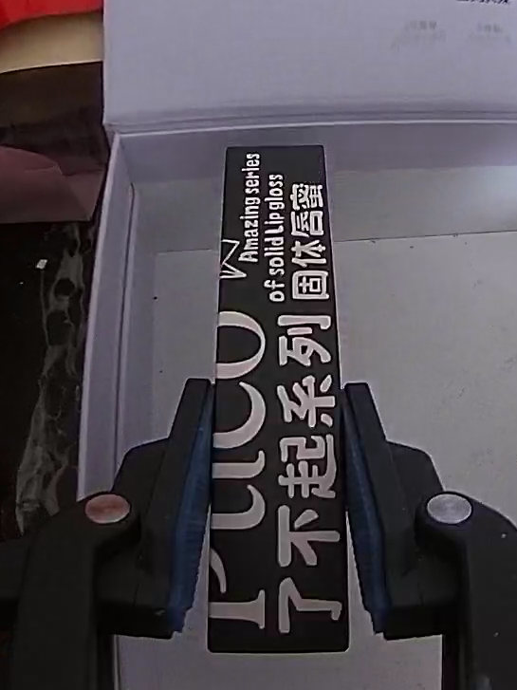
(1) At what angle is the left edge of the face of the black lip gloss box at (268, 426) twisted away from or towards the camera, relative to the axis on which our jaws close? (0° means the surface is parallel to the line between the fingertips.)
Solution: Away by 2 deg.
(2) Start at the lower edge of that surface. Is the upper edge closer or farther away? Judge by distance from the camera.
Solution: Farther away.
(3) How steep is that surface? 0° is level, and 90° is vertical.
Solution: 2 deg.
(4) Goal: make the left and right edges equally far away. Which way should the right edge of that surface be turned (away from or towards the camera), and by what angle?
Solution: Turn it away from the camera by 1 deg.
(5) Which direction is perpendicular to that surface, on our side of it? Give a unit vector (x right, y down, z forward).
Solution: (-0.04, -0.42, -0.91)
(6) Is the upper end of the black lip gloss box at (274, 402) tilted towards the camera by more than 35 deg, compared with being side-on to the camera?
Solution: No.
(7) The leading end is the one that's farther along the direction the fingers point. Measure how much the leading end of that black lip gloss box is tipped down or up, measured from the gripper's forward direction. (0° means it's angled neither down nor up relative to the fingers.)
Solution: Up by 40 deg.
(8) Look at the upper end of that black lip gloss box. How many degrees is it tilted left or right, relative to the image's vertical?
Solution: Left by 2 deg.
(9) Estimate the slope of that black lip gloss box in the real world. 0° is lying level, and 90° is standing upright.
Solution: 0 deg.
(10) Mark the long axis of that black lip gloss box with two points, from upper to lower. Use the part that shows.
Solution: (265, 147) and (282, 653)
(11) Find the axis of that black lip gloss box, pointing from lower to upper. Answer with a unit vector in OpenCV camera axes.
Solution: (-0.02, -0.91, 0.42)
